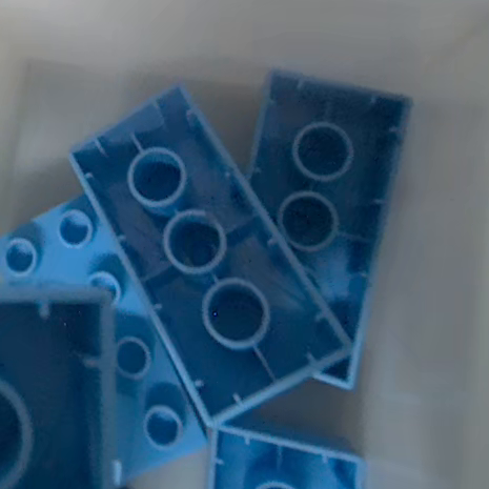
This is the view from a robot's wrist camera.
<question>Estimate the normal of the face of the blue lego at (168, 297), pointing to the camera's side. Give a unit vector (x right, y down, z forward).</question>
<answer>[0.14, -0.03, -0.99]</answer>
